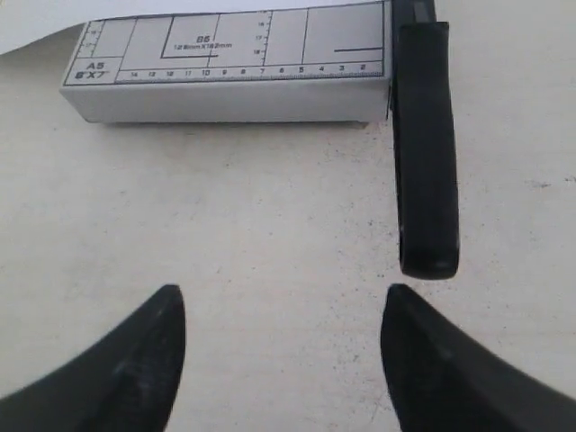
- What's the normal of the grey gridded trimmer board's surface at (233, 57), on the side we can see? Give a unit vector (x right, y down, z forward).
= x=-0.16, y=-0.42, z=-0.89
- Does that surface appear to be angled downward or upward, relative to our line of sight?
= Up.
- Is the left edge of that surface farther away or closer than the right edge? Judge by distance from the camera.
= Farther away.
